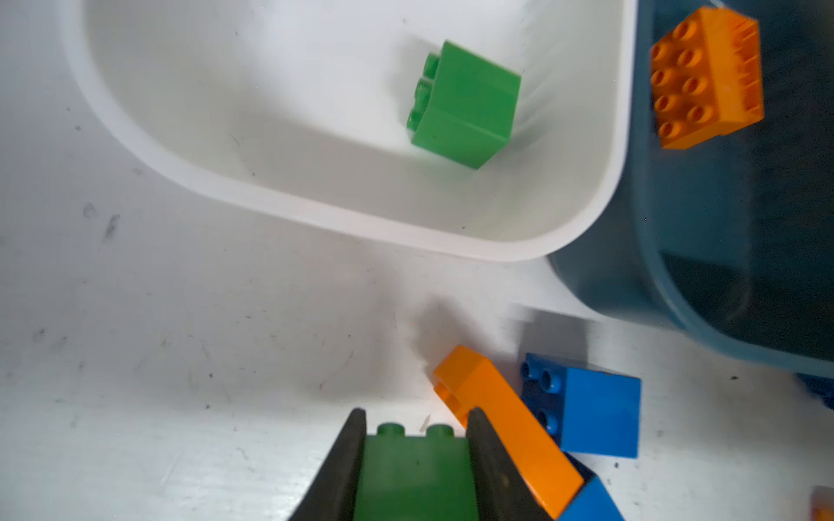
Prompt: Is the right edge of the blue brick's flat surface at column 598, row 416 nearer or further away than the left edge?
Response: Further away

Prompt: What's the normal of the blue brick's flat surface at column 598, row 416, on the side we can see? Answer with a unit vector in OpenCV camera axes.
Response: [0.21, -0.10, -0.97]

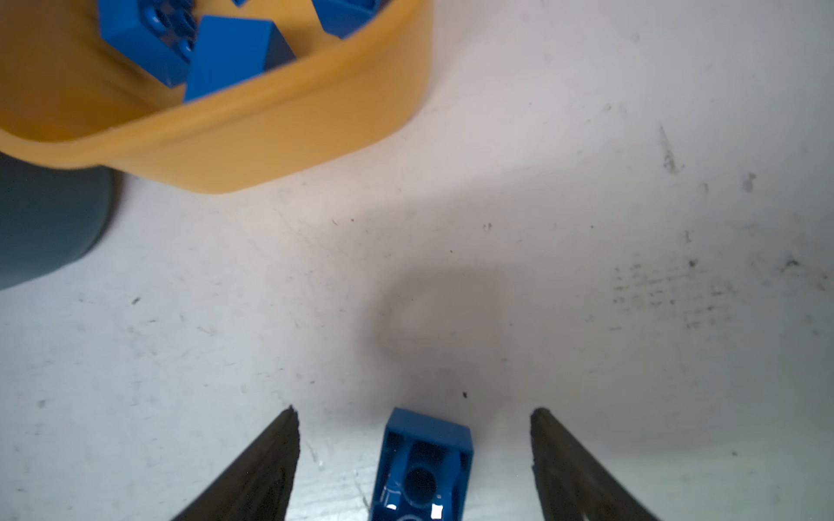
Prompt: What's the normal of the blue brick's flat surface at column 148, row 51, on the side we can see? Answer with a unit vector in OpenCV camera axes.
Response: [0.28, 0.94, -0.17]

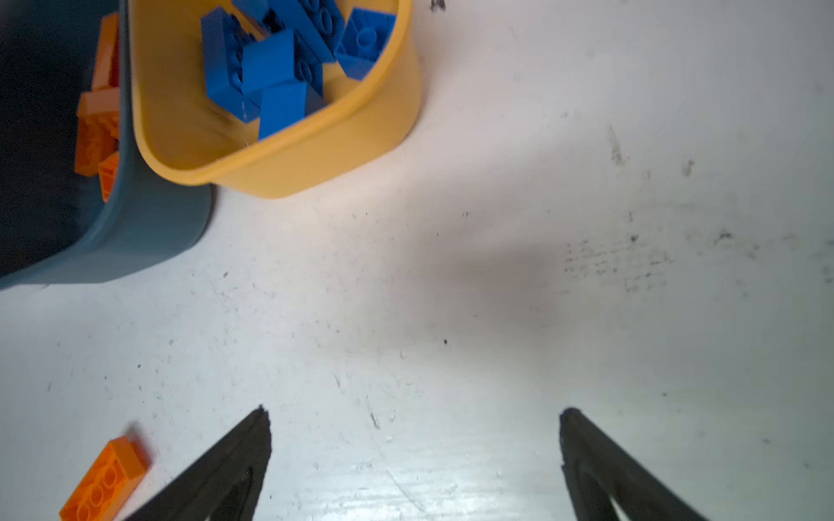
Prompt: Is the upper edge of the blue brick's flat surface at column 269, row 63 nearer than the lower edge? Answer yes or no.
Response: No

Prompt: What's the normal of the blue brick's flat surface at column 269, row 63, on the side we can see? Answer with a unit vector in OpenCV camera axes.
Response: [-0.26, -0.12, -0.96]

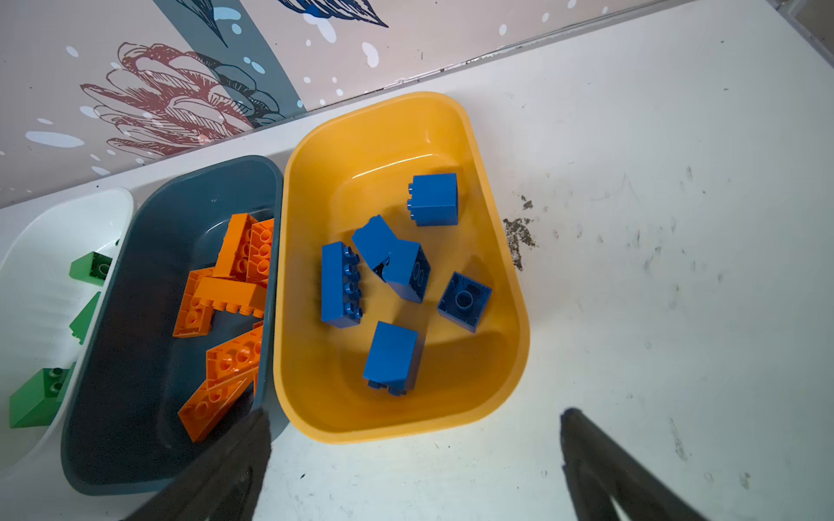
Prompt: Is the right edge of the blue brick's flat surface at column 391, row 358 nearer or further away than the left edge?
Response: Nearer

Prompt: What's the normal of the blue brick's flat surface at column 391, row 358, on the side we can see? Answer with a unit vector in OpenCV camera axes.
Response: [-0.23, -0.36, -0.91]

